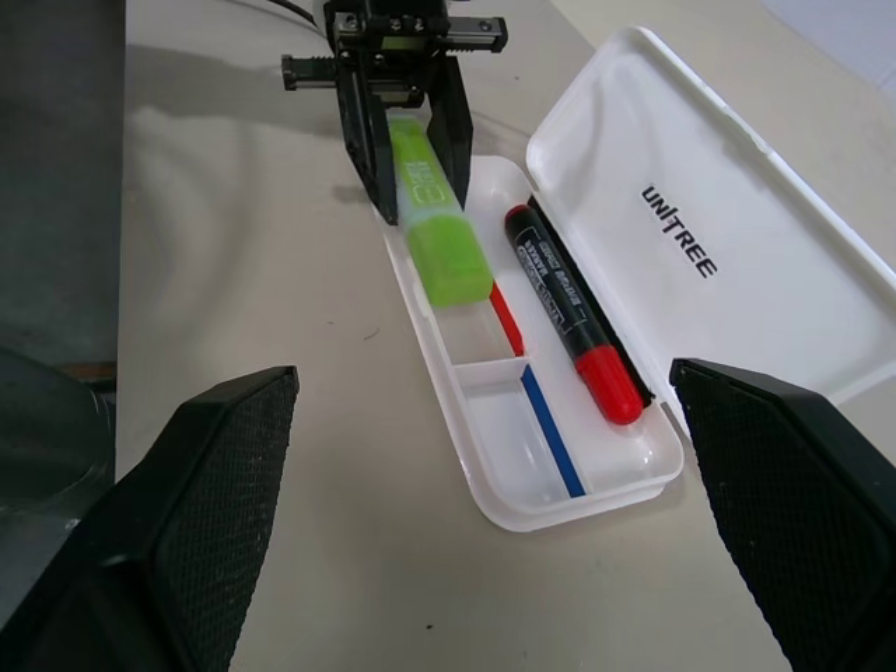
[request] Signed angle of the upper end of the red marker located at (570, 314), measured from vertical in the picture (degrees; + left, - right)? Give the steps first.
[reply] Ends: upper (512, 209); lower (629, 423)
Result: 29
